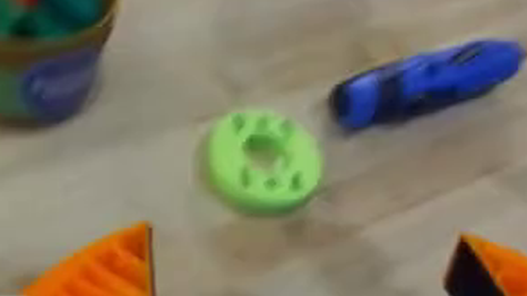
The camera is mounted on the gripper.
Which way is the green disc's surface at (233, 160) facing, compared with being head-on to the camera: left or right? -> Right
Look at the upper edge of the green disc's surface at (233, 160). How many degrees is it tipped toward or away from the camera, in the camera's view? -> 40° away from the camera
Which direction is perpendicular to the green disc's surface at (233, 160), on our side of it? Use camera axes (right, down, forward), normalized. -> [0.32, -0.63, -0.71]
